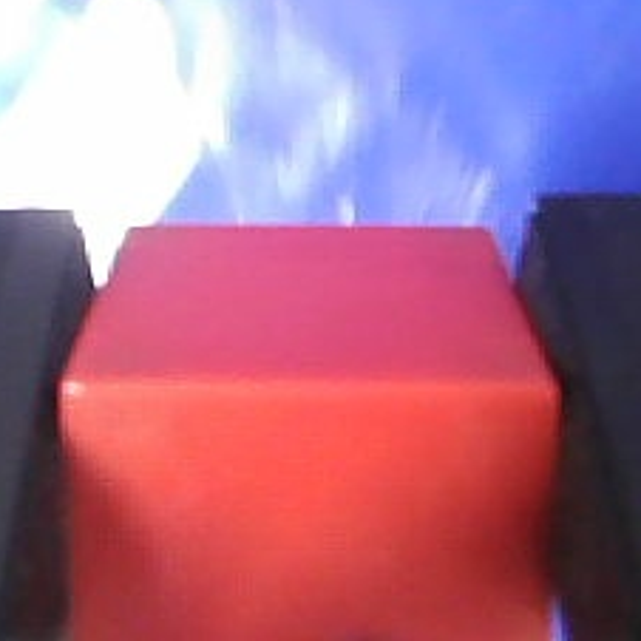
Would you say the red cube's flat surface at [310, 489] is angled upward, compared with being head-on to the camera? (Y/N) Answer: N
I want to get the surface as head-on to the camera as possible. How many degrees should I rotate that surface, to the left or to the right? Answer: turn it 4° to the left
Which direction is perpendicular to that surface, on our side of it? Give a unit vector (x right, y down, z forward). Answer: [0.06, 0.47, -0.88]
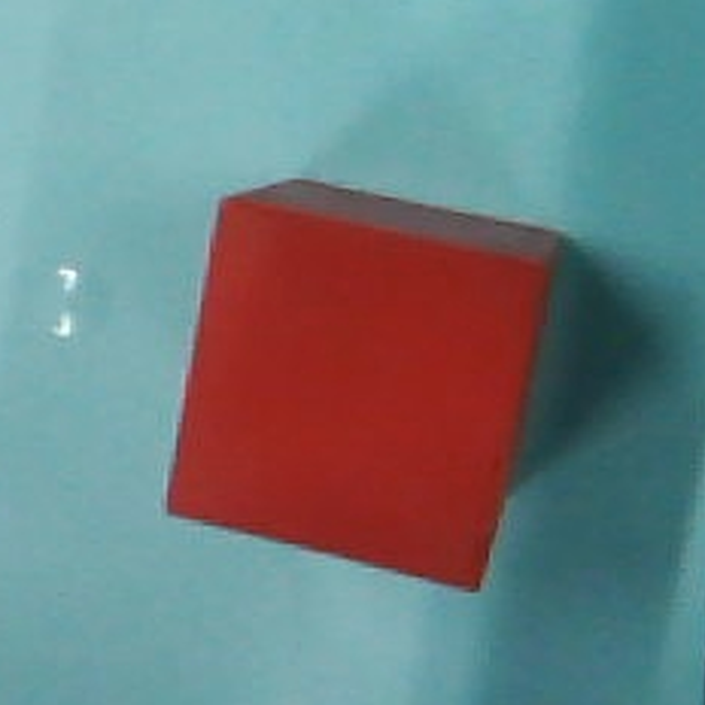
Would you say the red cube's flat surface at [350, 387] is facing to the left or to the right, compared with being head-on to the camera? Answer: to the left
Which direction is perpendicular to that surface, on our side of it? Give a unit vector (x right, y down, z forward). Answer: [-0.17, 0.14, -0.98]
